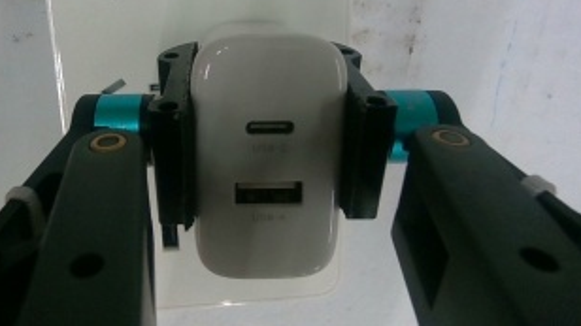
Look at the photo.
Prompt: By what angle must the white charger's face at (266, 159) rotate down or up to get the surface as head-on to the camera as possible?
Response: Turn it 21° up

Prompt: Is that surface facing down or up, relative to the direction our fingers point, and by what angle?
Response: 5° up

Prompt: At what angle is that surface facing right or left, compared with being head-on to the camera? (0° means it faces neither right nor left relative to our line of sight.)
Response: 5° right

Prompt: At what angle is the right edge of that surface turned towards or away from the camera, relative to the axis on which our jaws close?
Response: 1° towards

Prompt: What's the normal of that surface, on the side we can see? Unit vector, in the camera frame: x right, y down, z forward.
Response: (0.14, 0.37, -0.92)

